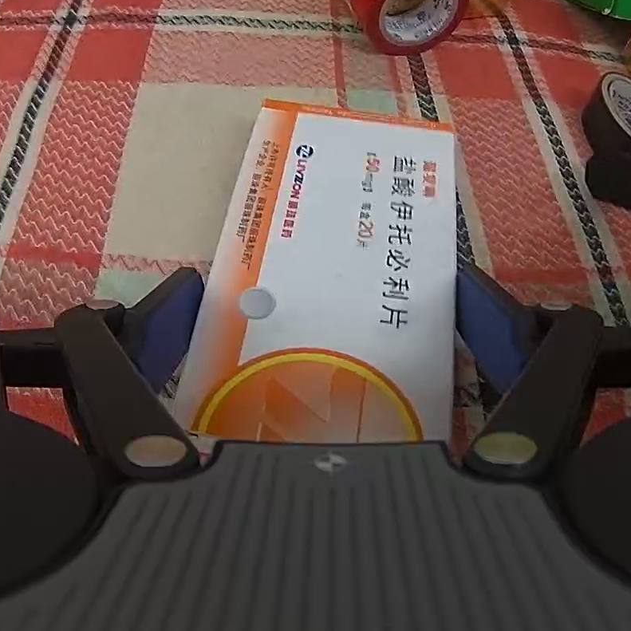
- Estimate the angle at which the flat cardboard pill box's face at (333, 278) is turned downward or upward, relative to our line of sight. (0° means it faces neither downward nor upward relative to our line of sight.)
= Up by 28°
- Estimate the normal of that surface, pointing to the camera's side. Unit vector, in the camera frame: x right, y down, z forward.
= [0.00, -0.41, -0.91]
